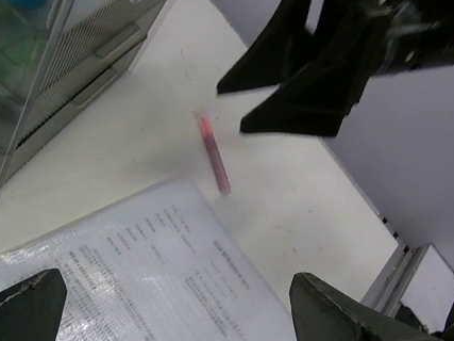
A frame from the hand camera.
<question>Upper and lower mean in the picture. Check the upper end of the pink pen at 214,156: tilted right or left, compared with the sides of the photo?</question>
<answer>left</answer>
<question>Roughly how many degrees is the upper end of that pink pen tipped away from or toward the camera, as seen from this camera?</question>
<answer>31° away from the camera</answer>
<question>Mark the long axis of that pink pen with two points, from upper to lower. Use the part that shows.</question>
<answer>201,115 and 227,195</answer>
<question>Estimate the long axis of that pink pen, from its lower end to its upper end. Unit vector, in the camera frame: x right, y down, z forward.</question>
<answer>x=-0.28, y=-0.83, z=0.48</answer>
